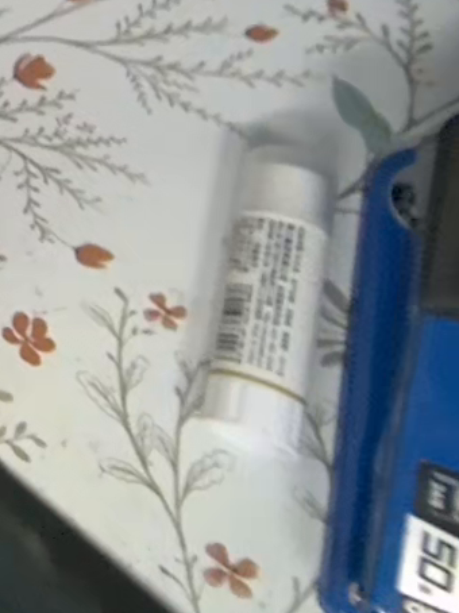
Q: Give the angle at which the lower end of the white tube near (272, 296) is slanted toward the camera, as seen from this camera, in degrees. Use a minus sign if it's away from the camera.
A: 18
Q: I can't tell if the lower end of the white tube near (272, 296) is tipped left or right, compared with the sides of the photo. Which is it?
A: Left.
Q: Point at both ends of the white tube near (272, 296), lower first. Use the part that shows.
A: (251, 445) and (293, 151)
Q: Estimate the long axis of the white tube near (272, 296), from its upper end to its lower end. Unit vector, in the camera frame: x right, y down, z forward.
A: x=-0.22, y=0.93, z=-0.30
